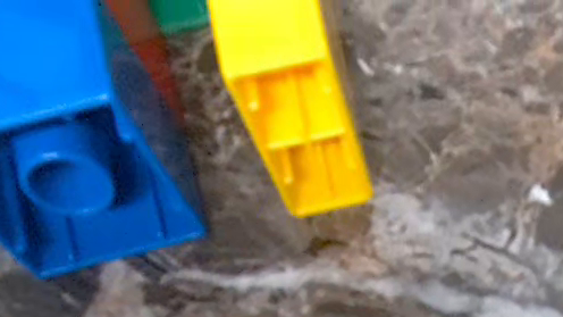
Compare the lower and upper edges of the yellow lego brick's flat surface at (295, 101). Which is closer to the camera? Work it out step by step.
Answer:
Normal (right, down, forward): (0.06, 0.77, -0.63)
Result: Upper.
